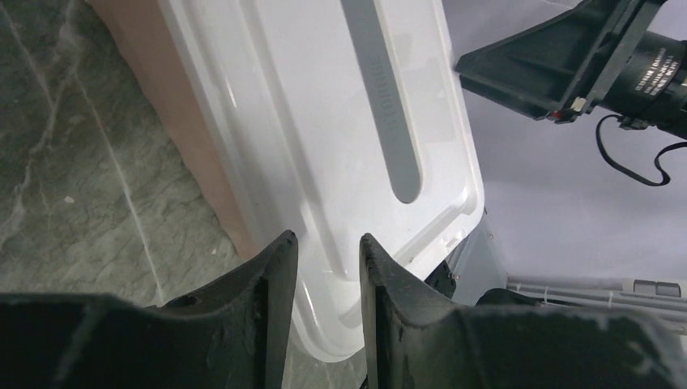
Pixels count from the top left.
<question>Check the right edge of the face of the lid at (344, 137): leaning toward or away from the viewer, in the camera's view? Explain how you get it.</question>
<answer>Normal (right, down, forward): [0.70, -0.03, -0.72]
Result: Away from the viewer.</answer>
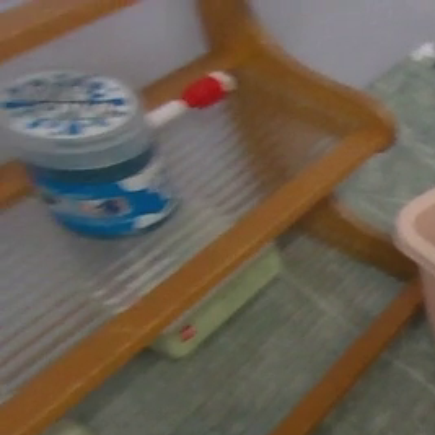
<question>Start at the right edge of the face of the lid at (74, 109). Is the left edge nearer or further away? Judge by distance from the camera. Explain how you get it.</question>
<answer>Normal (right, down, forward): [-0.17, -0.70, -0.70]
Result: Further away.</answer>
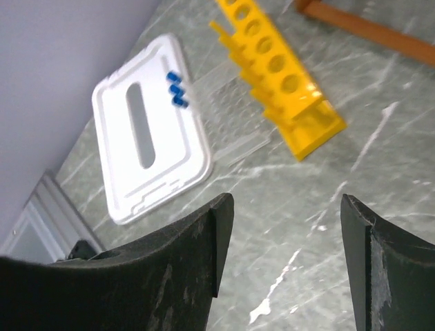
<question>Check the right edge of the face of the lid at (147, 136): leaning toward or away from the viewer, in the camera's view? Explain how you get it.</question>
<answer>Normal (right, down, forward): [-0.60, -0.20, -0.77]
Result: Toward the viewer.</answer>
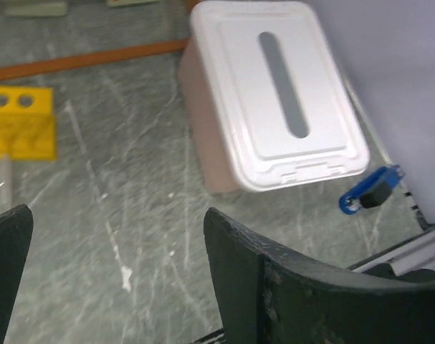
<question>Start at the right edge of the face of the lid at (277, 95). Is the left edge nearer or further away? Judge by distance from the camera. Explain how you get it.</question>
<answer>Normal (right, down, forward): [0.44, -0.27, -0.86]
Result: Nearer.</answer>
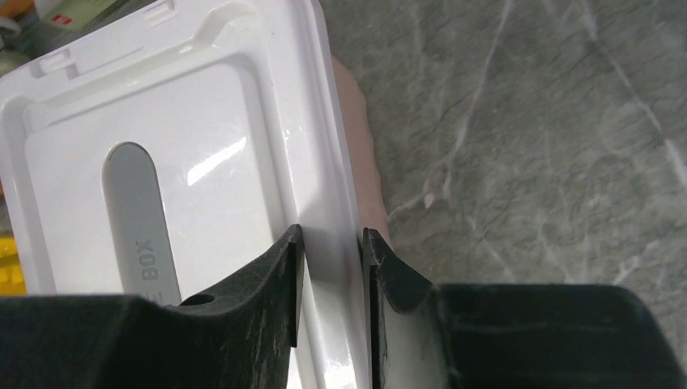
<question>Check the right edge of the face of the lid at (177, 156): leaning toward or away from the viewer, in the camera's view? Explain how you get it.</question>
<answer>Normal (right, down, forward): [-0.35, 0.08, -0.93]
Result: Toward the viewer.</answer>
